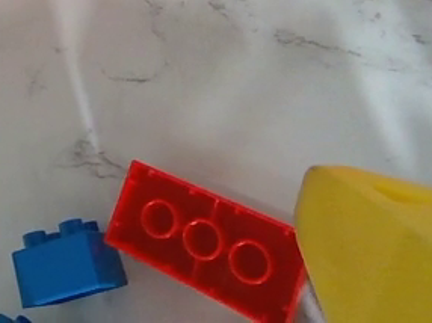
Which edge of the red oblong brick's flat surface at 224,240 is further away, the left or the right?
the left edge

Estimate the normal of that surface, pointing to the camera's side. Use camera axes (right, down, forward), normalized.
(-0.21, -0.12, -0.97)

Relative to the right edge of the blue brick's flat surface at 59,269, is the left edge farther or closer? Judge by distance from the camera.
farther

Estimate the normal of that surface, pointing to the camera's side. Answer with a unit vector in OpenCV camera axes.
(-0.19, -0.13, -0.97)

